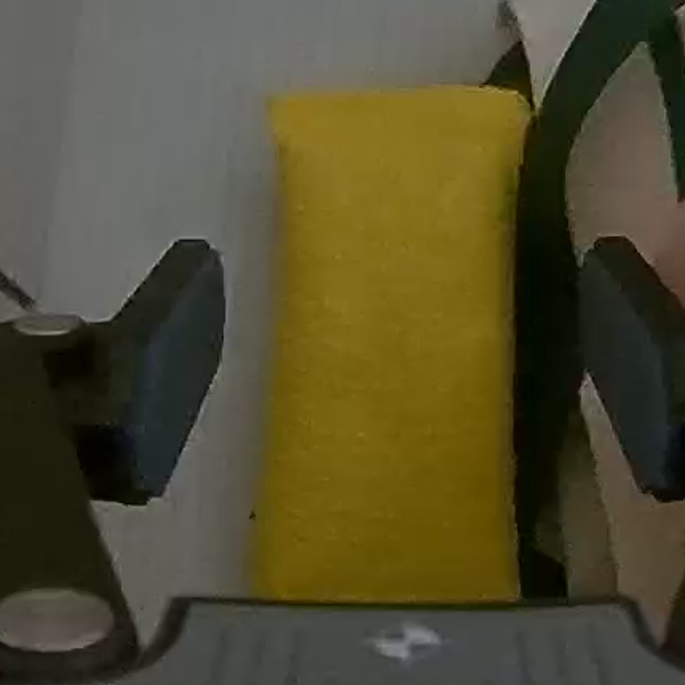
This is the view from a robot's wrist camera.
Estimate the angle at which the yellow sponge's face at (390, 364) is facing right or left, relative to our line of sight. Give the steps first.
Normal (right, down, forward): [-0.17, -0.13, -0.98]
Result: left by 7°
